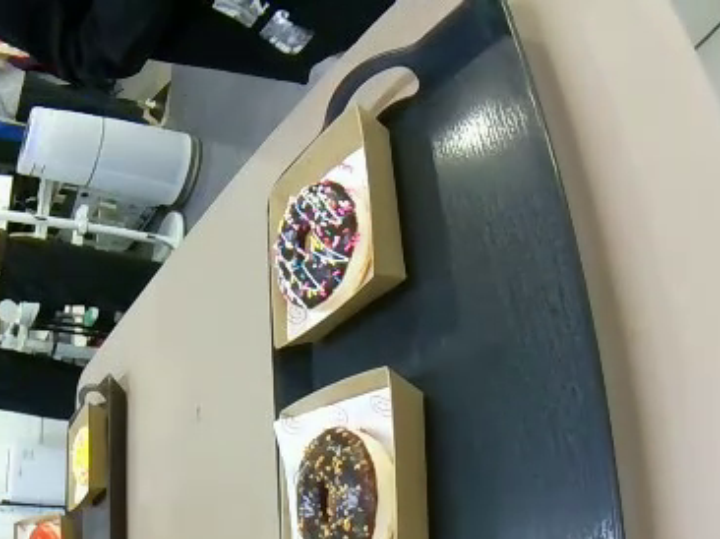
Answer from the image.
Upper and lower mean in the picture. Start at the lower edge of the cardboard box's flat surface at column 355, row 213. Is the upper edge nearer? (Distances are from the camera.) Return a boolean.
false
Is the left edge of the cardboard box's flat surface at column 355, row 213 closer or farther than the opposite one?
farther
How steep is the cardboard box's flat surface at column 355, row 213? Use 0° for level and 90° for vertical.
5 deg
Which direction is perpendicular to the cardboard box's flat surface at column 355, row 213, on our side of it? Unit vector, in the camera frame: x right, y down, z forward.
(-0.76, -0.23, -0.61)
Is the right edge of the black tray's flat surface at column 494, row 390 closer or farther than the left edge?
closer
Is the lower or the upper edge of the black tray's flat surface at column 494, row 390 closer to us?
lower
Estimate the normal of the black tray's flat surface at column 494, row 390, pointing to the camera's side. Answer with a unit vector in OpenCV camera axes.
(-0.81, -0.22, -0.55)
